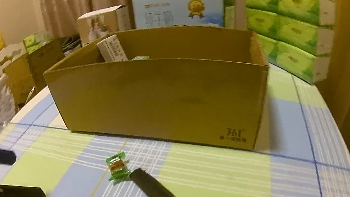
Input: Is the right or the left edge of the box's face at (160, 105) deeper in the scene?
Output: Left.
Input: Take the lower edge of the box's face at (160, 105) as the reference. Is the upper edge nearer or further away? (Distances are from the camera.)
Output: Nearer.
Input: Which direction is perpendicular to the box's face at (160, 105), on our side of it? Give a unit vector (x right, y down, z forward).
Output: (-0.26, 0.52, -0.81)
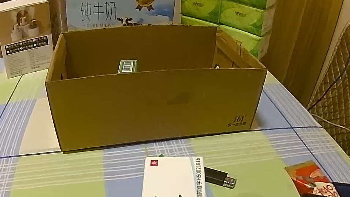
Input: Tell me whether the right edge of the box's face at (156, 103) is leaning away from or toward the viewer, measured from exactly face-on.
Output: Away.
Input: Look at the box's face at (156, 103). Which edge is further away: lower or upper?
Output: Lower.
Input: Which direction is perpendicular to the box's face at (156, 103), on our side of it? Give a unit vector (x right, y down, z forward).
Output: (0.25, 0.55, -0.80)
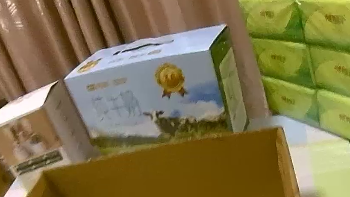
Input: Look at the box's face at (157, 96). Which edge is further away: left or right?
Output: Left.
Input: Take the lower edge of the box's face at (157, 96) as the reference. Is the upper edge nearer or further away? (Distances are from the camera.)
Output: Nearer.
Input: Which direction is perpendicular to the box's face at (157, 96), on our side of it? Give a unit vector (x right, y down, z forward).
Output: (-0.33, 0.46, -0.82)
